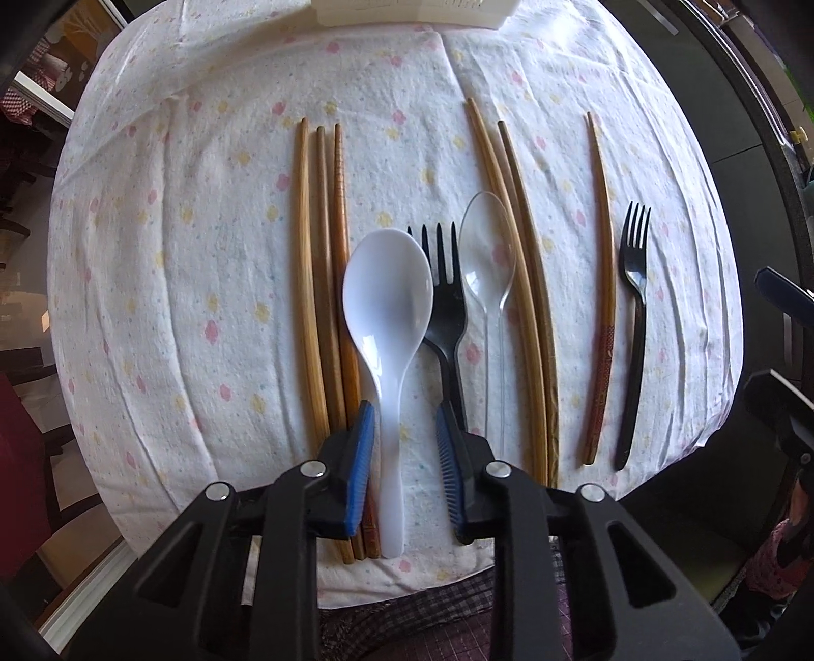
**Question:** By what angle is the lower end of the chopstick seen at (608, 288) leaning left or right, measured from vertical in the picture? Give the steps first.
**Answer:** Ends: lower (586, 464); upper (586, 112)
Result: 0°

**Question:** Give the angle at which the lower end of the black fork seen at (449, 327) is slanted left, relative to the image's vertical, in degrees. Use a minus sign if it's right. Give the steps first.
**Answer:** Ends: lower (451, 431); upper (443, 223)
Result: -2

